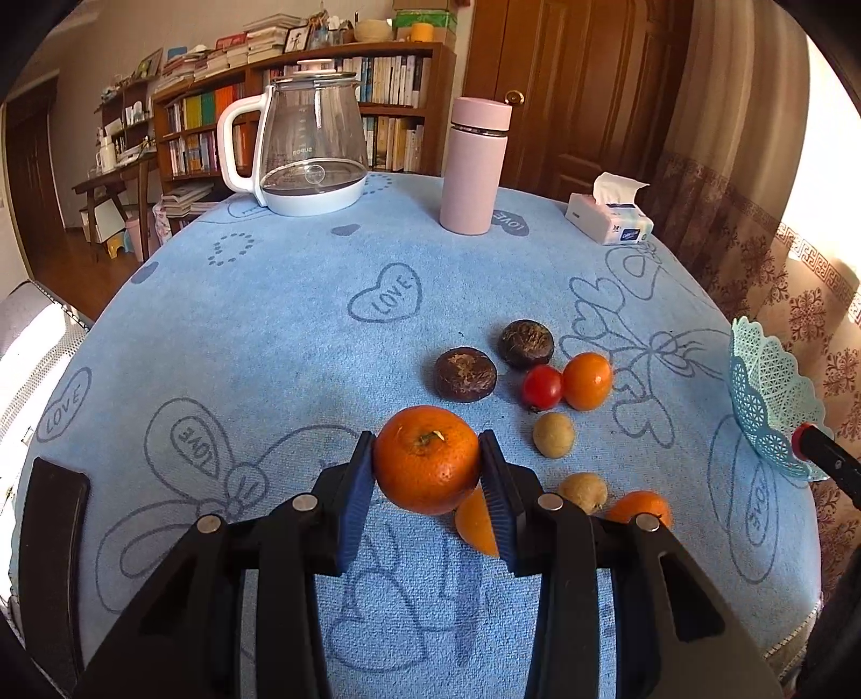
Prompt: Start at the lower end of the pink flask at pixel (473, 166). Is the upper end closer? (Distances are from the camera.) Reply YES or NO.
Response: YES

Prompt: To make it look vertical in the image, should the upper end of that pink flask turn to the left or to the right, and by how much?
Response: Turn it left by 7 degrees

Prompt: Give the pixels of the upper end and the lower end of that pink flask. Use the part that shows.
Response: (481, 98) and (465, 234)

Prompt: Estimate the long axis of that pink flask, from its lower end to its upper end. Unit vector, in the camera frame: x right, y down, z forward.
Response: [0.05, -0.68, -0.73]

